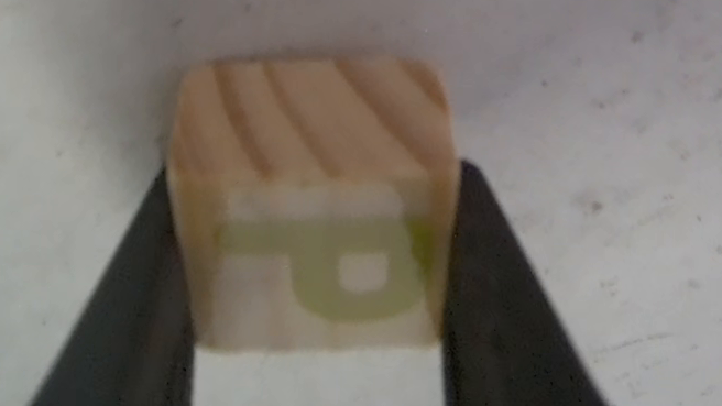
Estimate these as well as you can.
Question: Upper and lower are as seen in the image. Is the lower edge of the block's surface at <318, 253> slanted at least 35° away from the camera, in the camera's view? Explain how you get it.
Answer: Normal (right, down, forward): [0.08, 0.77, -0.64]
Result: Yes.

